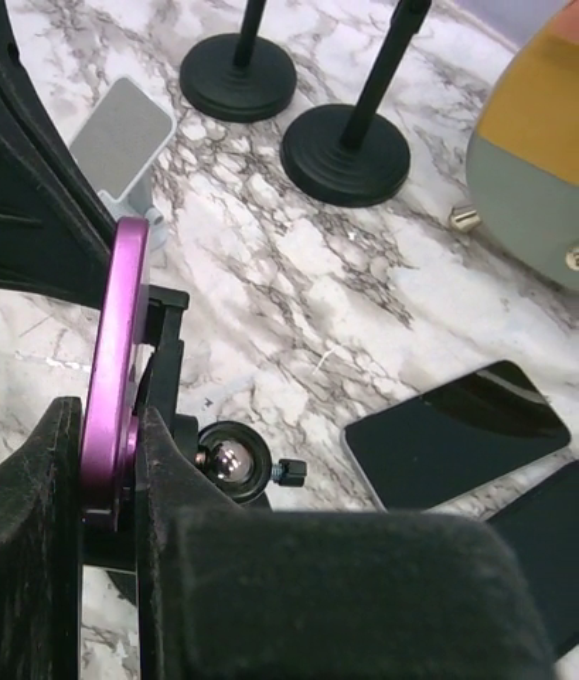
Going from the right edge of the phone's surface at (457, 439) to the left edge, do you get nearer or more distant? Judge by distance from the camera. Nearer
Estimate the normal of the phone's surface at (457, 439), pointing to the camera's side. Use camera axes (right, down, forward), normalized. x=0.22, y=-0.46, z=-0.86
